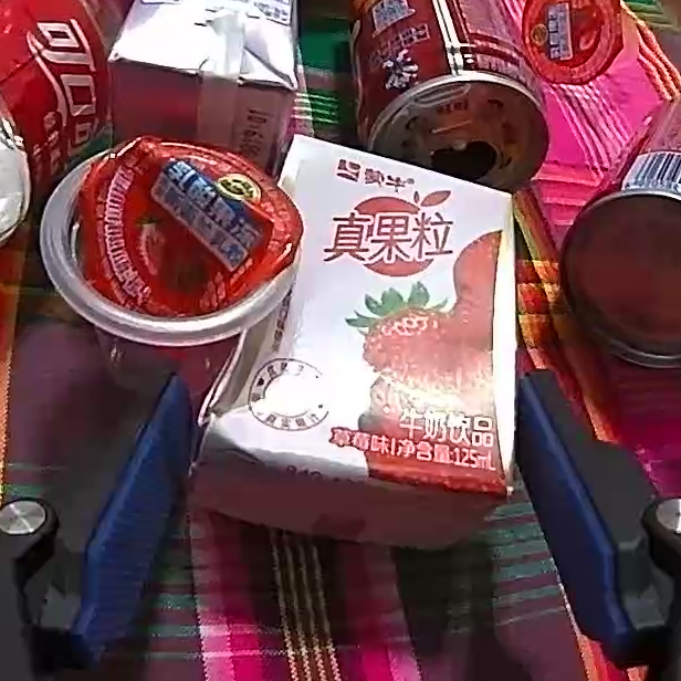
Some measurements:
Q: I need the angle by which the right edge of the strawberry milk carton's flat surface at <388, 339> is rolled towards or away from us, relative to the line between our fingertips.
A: 10 degrees away
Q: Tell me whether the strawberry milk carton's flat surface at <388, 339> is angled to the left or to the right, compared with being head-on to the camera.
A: right
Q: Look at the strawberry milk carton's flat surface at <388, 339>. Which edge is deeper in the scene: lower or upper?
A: upper
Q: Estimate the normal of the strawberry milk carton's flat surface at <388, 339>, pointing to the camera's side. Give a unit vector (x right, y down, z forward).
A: [0.17, -0.48, -0.86]
